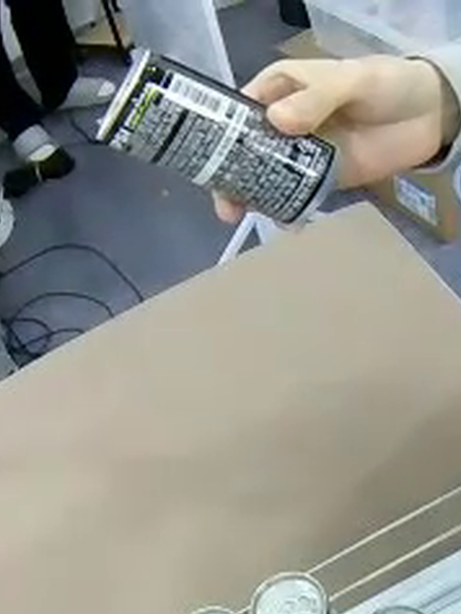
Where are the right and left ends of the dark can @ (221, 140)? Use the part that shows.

(324, 197) and (116, 86)

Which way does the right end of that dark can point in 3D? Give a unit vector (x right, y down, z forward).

[0.85, 0.43, 0.31]

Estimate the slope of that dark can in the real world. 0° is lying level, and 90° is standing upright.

46 deg

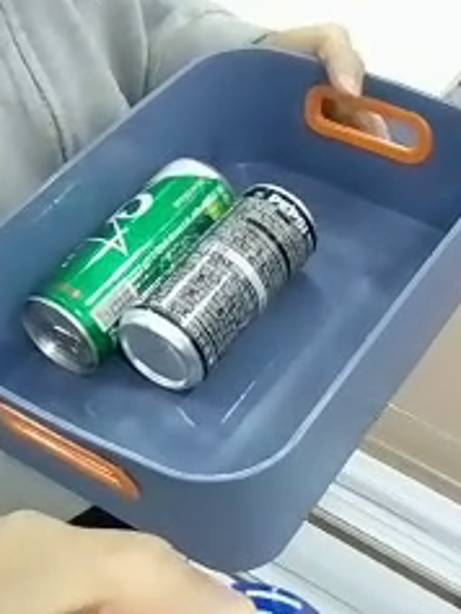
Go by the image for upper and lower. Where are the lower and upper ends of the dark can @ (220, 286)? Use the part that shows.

(140, 371) and (302, 203)

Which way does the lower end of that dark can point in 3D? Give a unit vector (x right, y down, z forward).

[-0.58, 0.63, -0.52]

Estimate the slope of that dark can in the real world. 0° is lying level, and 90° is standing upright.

2 deg

